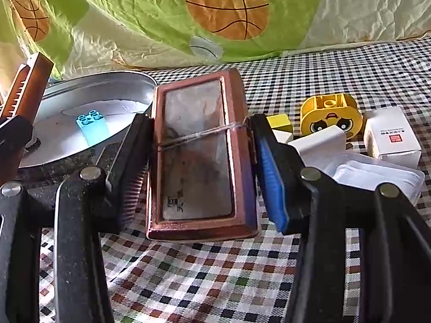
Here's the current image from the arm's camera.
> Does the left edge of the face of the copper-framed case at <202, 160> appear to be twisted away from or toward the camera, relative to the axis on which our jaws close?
away from the camera
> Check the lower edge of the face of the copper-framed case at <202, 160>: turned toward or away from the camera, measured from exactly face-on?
toward the camera
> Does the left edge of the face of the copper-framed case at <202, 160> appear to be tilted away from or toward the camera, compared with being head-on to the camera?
away from the camera
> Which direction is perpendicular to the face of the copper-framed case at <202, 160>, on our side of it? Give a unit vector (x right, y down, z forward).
(-0.26, -0.32, -0.91)
